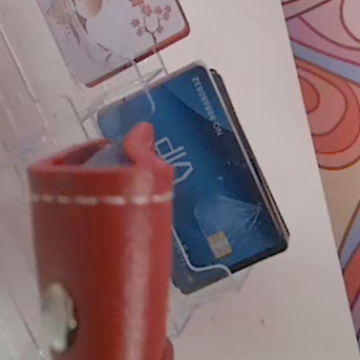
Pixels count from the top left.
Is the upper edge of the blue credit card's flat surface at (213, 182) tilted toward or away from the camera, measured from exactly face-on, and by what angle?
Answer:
toward by 16°
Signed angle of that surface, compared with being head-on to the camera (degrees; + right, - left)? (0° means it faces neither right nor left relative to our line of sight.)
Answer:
6
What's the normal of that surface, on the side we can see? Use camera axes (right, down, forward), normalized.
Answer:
(0.05, 0.28, -0.96)
